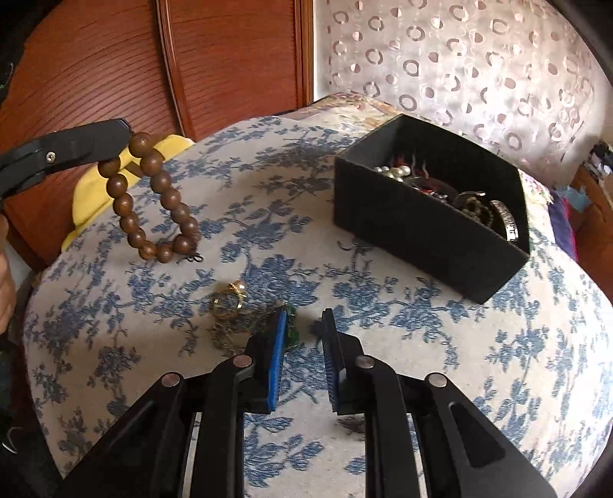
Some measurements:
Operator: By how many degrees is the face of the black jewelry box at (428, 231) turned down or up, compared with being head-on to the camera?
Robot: 38 degrees down
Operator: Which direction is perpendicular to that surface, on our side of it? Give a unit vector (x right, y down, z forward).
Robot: x=-0.61, y=0.64, z=-0.47
